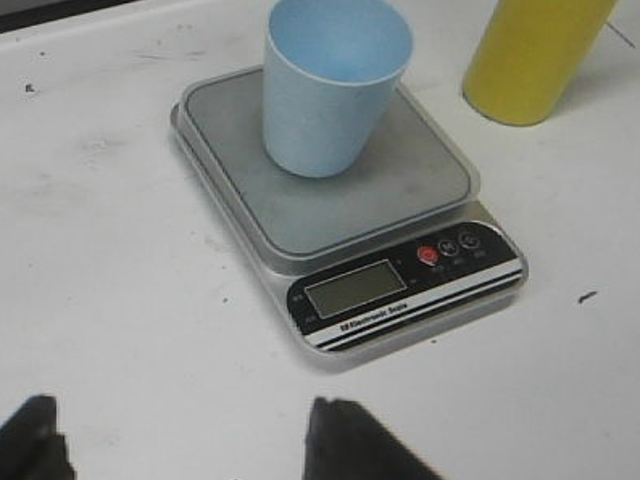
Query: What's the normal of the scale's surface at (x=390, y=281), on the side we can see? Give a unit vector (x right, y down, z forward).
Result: (0.25, -0.52, -0.81)
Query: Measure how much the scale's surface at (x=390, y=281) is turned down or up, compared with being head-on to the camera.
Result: 30 degrees up
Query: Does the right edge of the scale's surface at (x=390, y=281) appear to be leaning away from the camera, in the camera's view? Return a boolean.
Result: true
